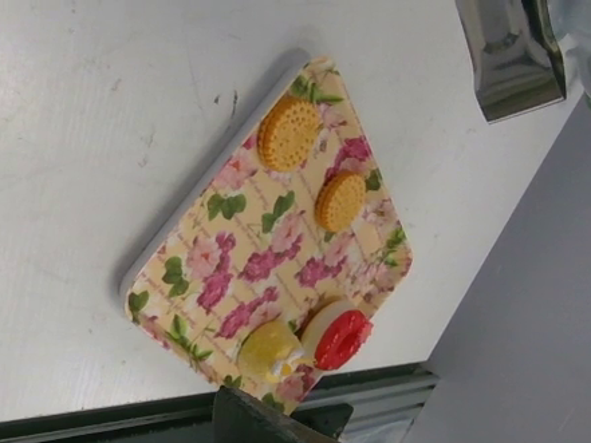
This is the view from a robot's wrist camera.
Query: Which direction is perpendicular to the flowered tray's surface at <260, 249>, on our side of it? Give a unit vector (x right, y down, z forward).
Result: x=0.74, y=0.37, z=-0.56
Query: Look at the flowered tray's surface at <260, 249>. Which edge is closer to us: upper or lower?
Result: Upper.
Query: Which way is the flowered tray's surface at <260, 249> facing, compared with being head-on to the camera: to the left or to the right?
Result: Right.
